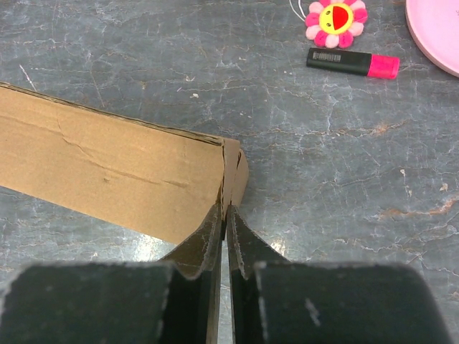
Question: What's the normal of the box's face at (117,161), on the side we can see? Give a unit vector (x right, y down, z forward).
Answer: [-0.10, -0.10, -0.99]

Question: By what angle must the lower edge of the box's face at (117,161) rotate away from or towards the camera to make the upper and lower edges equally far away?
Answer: Turn it away from the camera by 9 degrees.

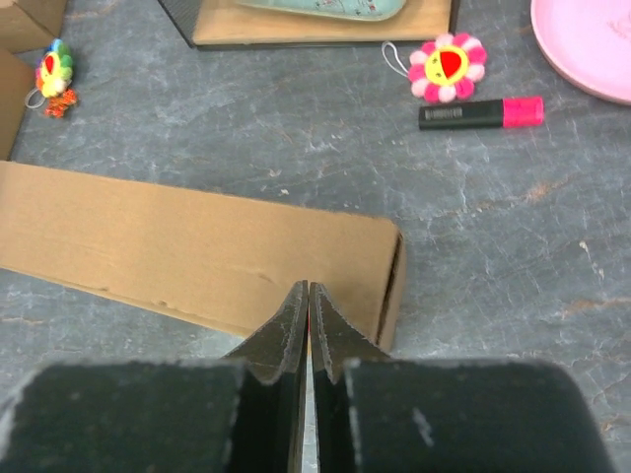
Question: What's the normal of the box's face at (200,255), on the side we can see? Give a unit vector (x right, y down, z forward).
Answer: [-0.21, -0.34, -0.91]

